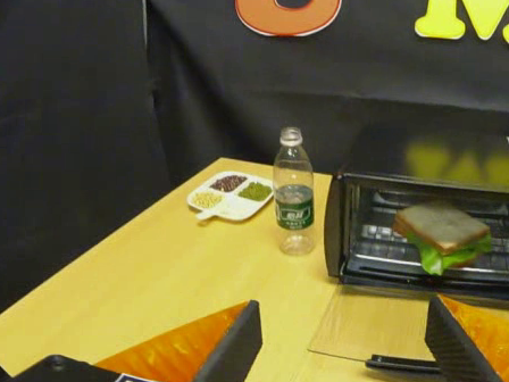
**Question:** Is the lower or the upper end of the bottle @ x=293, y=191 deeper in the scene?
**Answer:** the lower end

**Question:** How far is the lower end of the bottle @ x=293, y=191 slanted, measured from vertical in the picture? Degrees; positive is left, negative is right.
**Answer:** -3

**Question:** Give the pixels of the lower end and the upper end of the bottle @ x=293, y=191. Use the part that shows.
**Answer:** x=298, y=254 and x=290, y=127

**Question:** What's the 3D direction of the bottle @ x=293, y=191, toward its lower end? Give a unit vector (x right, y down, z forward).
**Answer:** x=0.08, y=0.94, z=0.34

